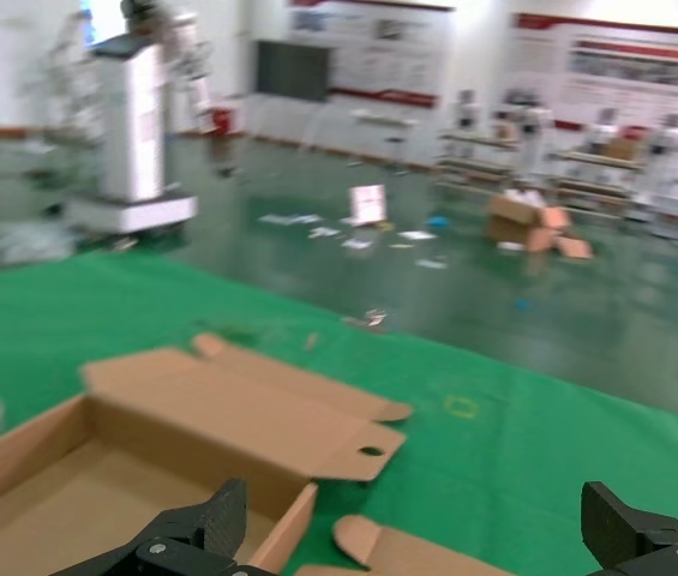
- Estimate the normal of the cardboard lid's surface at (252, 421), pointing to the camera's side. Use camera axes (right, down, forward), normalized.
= [0.22, -0.97, -0.12]
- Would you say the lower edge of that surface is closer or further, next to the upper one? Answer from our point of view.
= closer
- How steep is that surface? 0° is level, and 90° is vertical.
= 16 degrees
